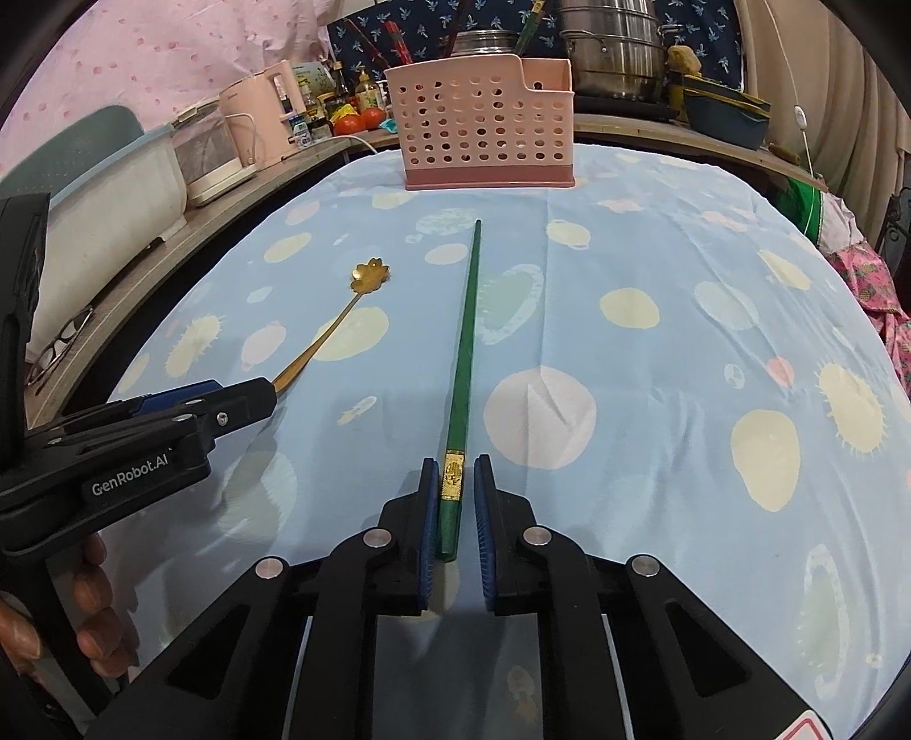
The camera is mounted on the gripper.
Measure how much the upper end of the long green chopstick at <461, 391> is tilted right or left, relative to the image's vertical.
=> 6° right.
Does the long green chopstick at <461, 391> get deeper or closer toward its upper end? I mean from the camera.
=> Deeper.
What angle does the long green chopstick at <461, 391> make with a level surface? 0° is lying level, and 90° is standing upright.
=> 1°.
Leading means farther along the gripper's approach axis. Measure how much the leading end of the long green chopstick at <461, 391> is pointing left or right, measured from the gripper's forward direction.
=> 6° right.
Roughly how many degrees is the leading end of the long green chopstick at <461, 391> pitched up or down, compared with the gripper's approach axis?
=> 35° up.
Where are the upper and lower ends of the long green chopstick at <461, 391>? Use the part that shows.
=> <478, 220> and <443, 561>
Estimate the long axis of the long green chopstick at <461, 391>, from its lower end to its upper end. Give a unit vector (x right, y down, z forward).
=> [0.09, -0.73, 0.67]
